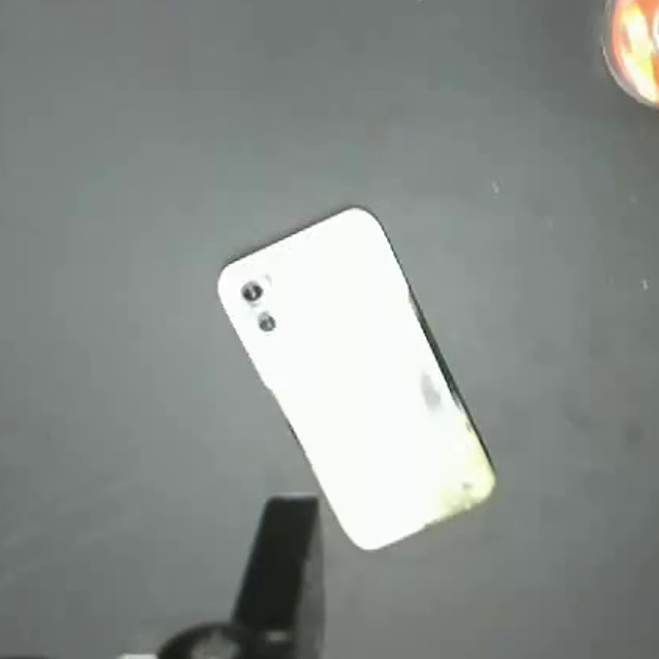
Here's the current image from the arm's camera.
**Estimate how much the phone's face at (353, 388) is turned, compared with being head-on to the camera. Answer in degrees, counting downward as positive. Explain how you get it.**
Normal (right, down, forward): [0.01, 0.25, -0.97]
Result: 18

